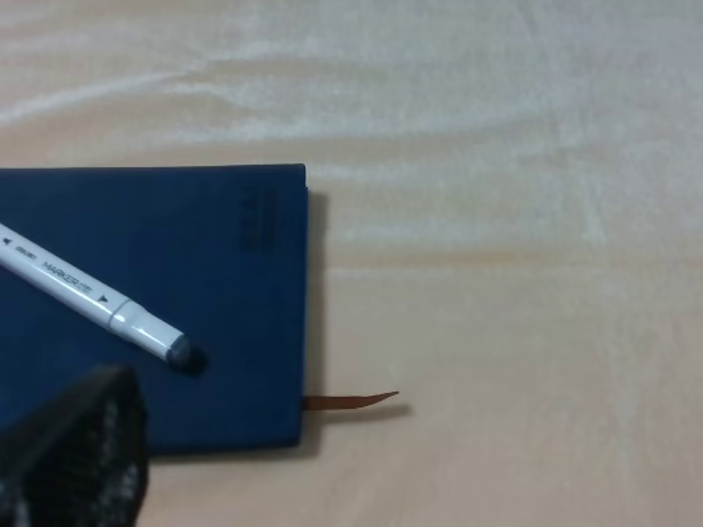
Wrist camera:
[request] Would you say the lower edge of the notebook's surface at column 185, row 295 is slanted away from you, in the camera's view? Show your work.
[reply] Normal (right, down, forward): x=-0.01, y=-0.55, z=-0.84
Result: No.
